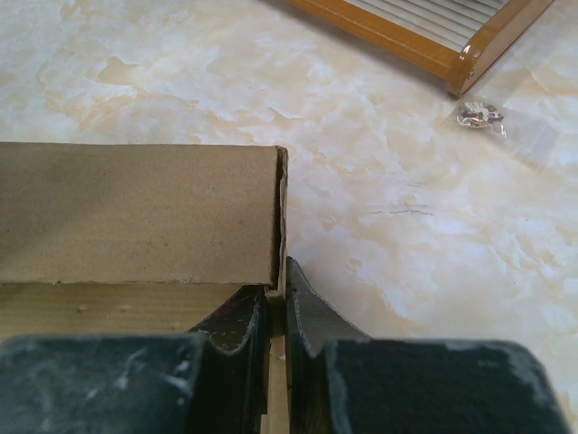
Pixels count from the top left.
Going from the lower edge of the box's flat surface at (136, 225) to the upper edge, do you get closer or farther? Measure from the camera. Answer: Farther
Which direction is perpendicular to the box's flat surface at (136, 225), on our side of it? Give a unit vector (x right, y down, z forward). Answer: (-0.02, -0.48, -0.88)
